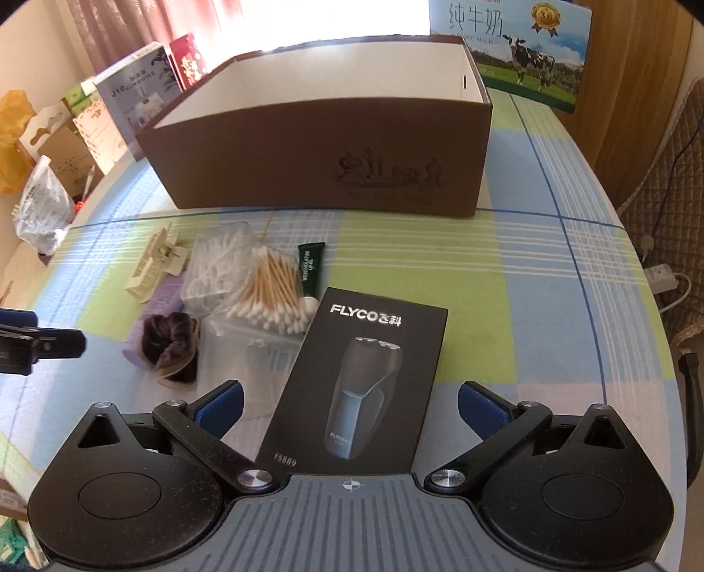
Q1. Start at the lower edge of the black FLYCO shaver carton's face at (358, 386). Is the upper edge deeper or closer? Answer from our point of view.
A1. Deeper

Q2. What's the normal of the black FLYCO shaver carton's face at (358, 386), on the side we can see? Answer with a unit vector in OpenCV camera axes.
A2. (-0.13, -0.60, -0.79)

